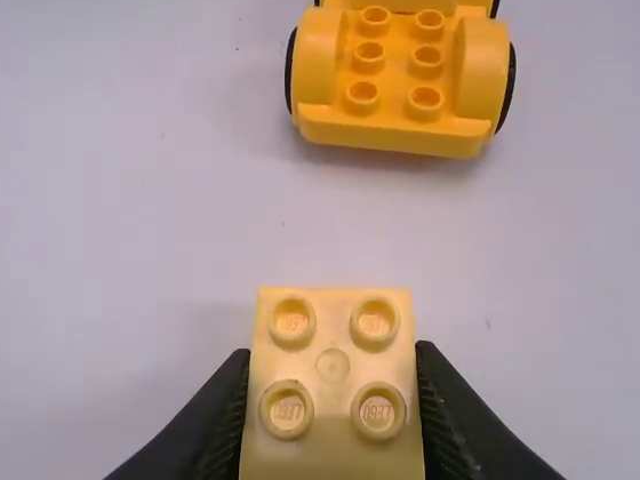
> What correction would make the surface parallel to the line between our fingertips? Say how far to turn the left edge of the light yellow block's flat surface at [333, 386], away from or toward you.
0°
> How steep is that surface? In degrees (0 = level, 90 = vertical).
2°
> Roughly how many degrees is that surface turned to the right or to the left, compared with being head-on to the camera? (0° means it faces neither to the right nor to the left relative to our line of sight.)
0°
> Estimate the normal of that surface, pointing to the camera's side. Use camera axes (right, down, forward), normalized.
x=-0.02, y=-0.43, z=-0.90
